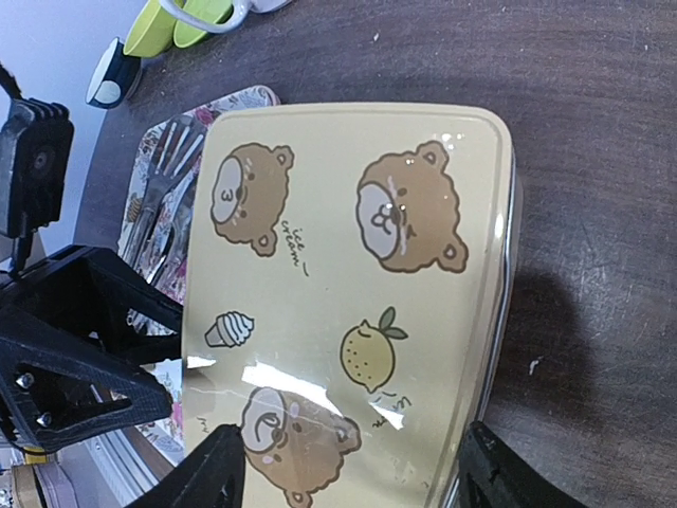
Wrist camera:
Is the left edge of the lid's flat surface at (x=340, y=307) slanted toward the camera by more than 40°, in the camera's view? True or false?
False
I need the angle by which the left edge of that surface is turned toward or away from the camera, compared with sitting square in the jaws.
25° away from the camera
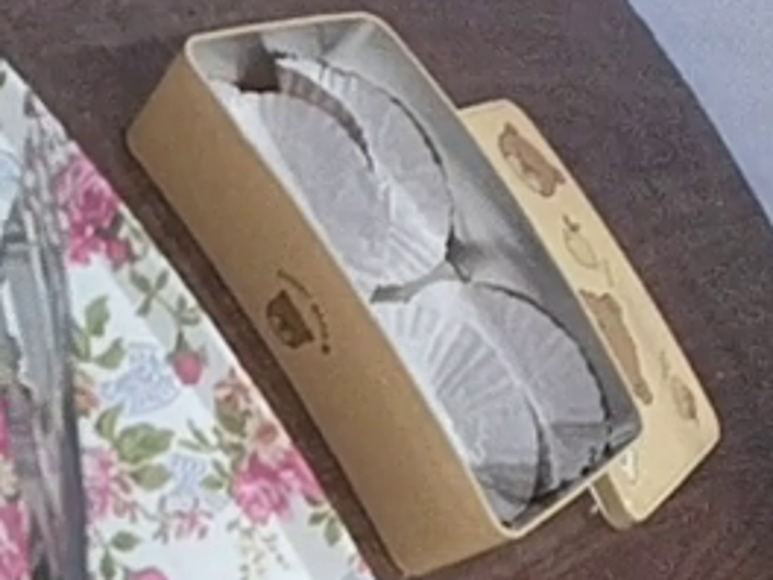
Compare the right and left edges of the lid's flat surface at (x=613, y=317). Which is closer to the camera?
The left edge
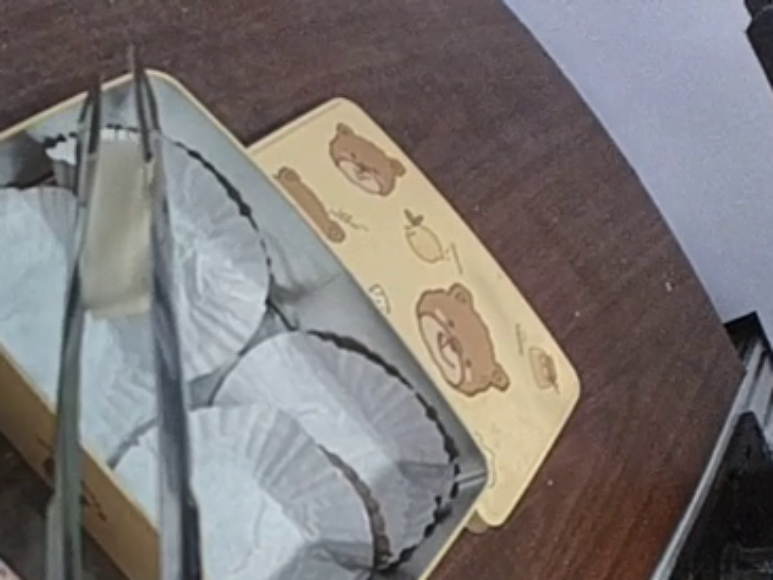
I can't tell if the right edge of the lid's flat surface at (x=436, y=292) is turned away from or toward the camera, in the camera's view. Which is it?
Away from the camera
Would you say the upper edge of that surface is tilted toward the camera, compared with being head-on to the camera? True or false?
False
